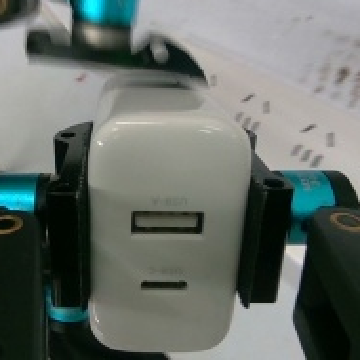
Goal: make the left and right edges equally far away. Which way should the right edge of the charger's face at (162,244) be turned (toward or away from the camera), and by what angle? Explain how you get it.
Normal (right, down, forward): [0.13, 0.37, -0.92]
Result: Turn it 6 degrees toward the camera

